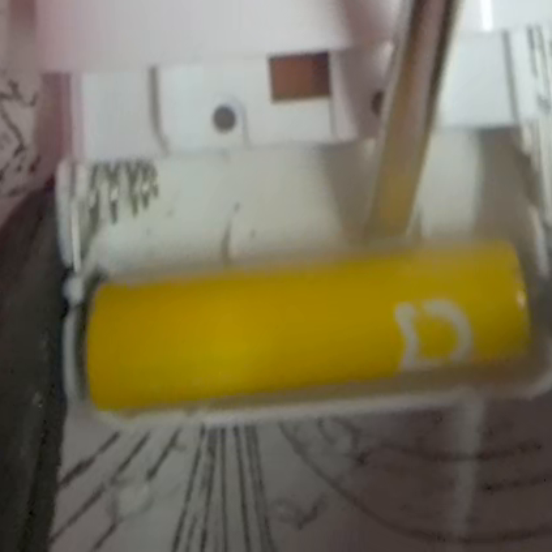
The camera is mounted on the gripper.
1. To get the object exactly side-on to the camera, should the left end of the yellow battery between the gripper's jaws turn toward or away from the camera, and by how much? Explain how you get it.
Ends: left (82,355); right (528,301)
Axis, right to left (right, down, forward): (-0.99, 0.09, 0.10)
Result: Turn it toward the camera by 4 degrees.
